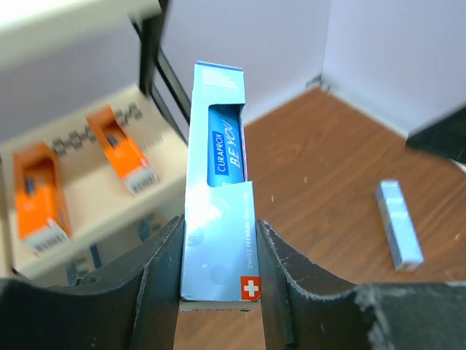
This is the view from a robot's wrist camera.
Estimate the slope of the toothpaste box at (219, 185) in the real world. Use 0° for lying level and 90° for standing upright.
6 degrees
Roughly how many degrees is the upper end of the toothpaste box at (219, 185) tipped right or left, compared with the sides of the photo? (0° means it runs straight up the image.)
Left by 2 degrees
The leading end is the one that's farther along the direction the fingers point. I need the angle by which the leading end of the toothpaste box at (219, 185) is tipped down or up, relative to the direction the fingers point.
Up by 9 degrees
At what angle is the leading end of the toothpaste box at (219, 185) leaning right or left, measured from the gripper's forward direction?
Left by 3 degrees
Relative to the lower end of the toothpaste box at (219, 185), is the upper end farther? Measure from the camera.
Yes
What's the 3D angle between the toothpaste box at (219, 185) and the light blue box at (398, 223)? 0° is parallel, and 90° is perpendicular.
11 degrees
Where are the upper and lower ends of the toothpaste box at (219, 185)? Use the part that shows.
(215, 62) and (223, 311)
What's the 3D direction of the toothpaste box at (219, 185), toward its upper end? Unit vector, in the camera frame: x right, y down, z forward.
x=-0.05, y=-0.83, z=0.55
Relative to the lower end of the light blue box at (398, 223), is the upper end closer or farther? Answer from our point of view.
Farther
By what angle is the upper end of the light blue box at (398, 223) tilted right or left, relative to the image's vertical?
Left by 14 degrees
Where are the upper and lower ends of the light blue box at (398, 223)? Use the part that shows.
(387, 179) and (410, 271)
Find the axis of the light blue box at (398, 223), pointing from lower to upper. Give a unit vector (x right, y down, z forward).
x=0.12, y=-0.78, z=0.61
